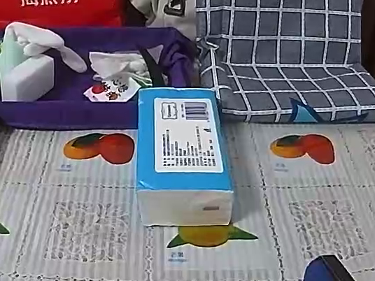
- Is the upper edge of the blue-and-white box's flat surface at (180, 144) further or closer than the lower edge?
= further
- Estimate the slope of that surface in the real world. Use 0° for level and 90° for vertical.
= 2 deg
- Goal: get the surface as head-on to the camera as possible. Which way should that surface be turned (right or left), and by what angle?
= turn it left by 4 deg
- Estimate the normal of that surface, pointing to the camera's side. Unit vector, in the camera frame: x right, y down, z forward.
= x=0.06, y=-0.74, z=-0.67
